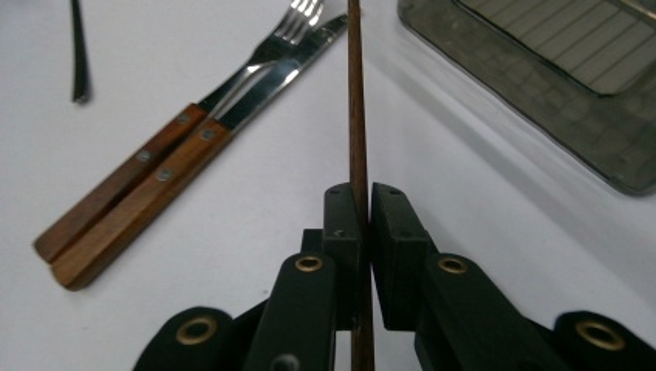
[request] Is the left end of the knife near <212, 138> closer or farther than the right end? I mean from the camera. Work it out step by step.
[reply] Ends: left <57, 282>; right <345, 16>
Axis, right to left (right, down, forward): [-0.63, 0.72, -0.30]
Result: Closer.
